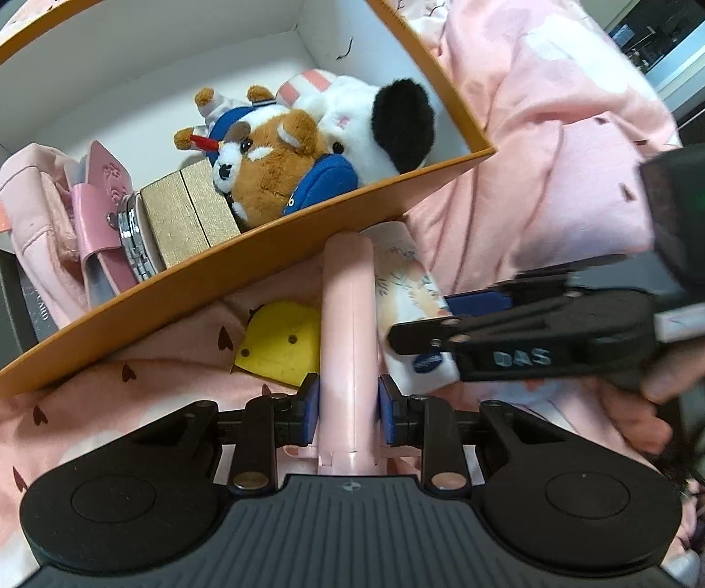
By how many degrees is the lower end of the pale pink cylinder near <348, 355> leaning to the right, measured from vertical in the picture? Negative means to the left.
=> 1
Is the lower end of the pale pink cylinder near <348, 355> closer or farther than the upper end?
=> closer
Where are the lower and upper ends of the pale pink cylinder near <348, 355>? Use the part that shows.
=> <351, 475> and <345, 233>
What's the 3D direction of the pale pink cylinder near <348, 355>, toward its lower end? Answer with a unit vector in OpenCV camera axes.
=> (0.03, 0.85, -0.52)
